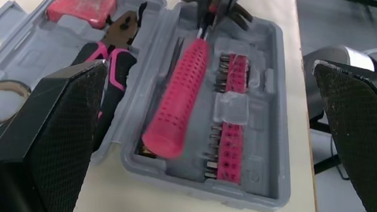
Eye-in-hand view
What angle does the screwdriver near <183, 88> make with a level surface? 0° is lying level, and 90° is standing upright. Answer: 6 deg
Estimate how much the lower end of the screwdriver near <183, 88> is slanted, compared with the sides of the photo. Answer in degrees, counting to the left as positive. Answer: 21
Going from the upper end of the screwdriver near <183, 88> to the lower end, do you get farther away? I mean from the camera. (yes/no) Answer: no
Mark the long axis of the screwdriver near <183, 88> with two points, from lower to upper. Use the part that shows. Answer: <156, 155> and <208, 24>
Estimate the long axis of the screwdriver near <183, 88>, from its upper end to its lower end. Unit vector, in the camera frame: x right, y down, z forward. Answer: (-0.26, 0.73, -0.63)
